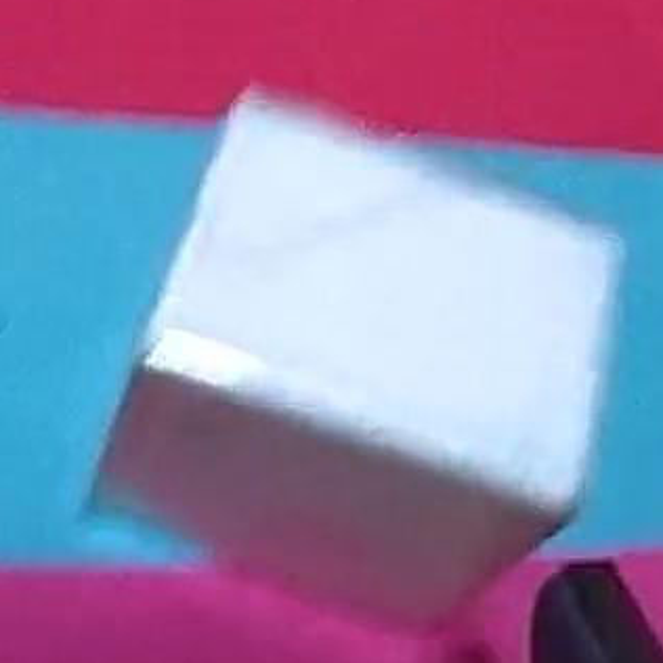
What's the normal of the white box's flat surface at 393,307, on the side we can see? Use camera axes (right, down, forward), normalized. [0.28, -0.41, -0.87]
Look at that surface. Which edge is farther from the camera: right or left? the right edge
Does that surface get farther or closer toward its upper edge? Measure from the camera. farther
